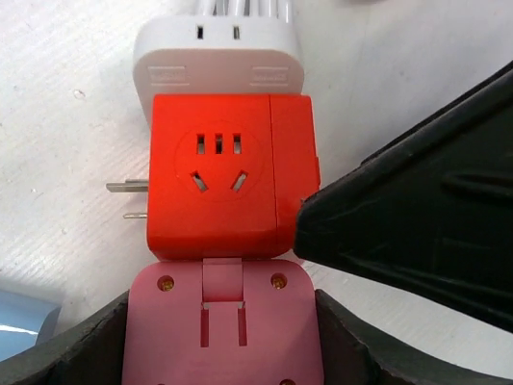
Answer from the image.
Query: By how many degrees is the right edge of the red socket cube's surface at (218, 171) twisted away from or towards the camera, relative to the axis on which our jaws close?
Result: Away by 2 deg.
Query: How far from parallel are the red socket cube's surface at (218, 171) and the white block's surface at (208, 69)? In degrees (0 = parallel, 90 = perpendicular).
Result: 87 deg.
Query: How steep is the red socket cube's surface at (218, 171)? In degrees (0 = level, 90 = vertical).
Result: 19 deg.
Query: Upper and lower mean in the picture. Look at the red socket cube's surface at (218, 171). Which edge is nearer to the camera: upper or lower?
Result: Lower.
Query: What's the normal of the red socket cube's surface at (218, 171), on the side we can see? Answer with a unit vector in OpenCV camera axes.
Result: (0.08, -0.37, -0.92)
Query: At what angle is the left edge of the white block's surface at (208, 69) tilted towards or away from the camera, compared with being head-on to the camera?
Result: 0 deg.
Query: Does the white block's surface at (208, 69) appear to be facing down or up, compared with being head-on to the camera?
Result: Down.
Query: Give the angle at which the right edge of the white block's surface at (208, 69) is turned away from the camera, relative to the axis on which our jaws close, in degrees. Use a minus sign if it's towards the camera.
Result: 3
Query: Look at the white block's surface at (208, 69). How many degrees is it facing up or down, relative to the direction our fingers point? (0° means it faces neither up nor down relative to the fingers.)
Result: Down by 23 deg.
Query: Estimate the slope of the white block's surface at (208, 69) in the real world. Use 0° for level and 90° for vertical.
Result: 69 deg.
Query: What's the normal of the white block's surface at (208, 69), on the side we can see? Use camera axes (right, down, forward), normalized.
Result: (0.06, 0.91, -0.42)
